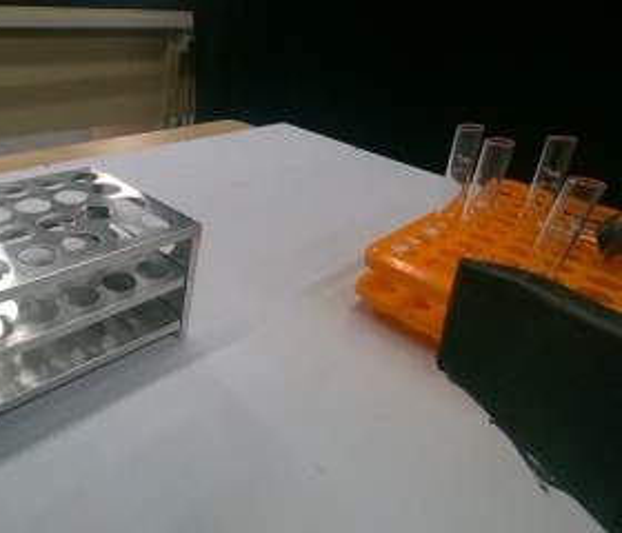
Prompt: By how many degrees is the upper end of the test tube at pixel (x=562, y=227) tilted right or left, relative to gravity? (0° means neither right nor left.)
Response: 3° left

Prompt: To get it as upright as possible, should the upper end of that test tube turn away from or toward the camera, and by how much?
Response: turn it 1° away from the camera

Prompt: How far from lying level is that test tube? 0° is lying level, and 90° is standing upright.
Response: 87°

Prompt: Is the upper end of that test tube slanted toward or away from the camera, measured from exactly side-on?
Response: toward the camera

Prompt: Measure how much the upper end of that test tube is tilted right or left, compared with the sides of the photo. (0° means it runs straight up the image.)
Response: 27° right

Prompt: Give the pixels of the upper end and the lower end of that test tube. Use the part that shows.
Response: (x=587, y=177) and (x=538, y=274)

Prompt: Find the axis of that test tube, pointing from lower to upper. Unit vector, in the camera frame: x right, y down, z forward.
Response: x=0.18, y=-0.86, z=-0.47

